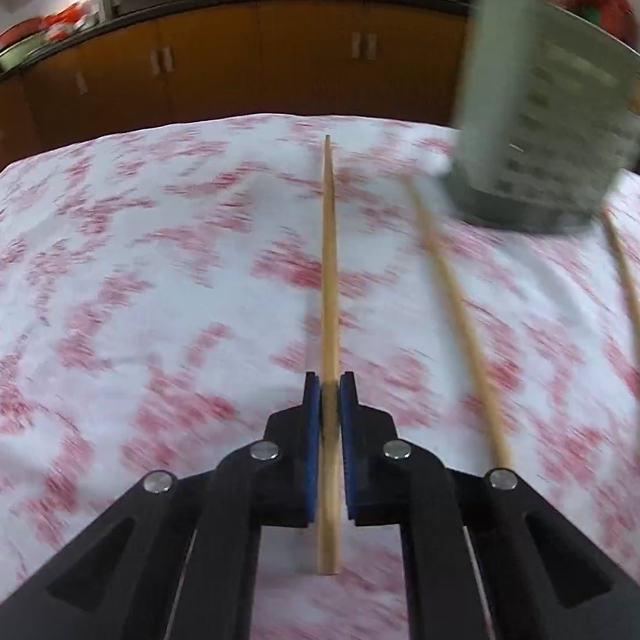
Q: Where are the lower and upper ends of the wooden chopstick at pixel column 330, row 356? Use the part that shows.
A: column 331, row 574 and column 328, row 135
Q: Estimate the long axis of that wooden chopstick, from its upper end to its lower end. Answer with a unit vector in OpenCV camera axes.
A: (-0.01, 0.82, -0.57)
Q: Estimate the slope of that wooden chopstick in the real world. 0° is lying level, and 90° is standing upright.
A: 0 degrees
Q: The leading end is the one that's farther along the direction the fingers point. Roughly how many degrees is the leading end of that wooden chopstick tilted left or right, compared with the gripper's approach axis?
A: 0 degrees
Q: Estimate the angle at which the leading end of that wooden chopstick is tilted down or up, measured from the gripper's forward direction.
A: 36 degrees up
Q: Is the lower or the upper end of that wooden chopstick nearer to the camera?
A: the lower end
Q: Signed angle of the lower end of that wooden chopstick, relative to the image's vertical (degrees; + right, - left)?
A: 0
